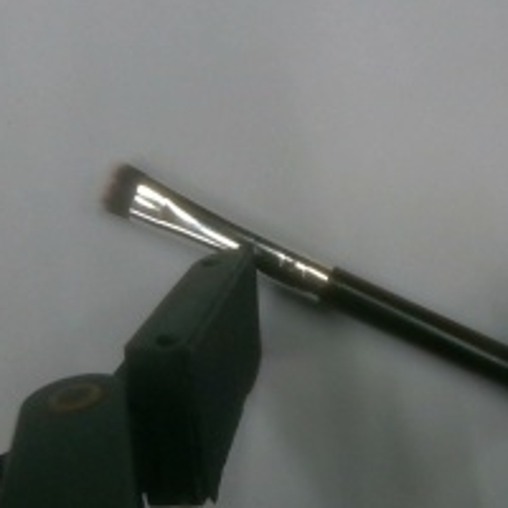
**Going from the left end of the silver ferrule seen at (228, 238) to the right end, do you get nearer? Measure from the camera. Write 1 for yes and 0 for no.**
1

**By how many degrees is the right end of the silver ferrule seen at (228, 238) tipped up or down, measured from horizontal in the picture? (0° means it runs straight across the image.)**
25 degrees down

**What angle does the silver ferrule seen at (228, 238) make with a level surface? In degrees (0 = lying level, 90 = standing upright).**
1 degree

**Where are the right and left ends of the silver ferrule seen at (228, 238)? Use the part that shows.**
(327, 283) and (121, 189)

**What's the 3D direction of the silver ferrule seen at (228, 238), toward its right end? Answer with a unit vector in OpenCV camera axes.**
[0.88, 0.41, -0.23]

